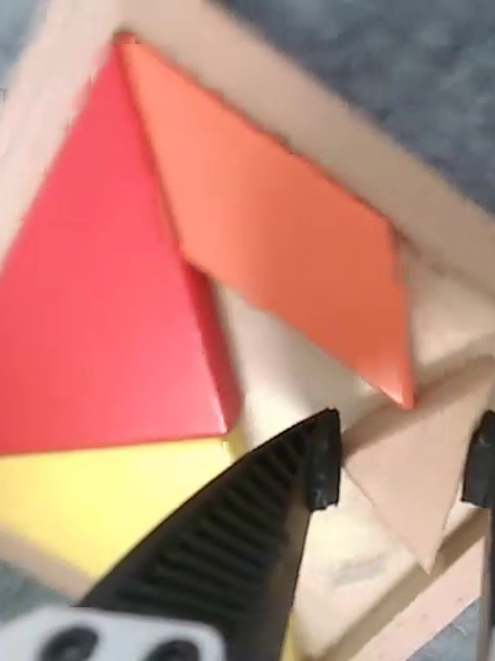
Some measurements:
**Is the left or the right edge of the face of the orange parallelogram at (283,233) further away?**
left

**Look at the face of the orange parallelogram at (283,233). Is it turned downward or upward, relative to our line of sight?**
down

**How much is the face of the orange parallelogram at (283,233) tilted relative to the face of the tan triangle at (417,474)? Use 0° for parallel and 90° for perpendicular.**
4°

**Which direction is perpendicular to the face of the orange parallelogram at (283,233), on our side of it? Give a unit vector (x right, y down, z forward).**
[-0.33, 0.42, -0.85]

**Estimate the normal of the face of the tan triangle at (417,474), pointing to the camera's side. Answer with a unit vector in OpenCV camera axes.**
[-0.31, 0.36, -0.88]

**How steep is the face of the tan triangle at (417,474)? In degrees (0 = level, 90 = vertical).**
4°

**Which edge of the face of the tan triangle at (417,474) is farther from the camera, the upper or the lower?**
lower

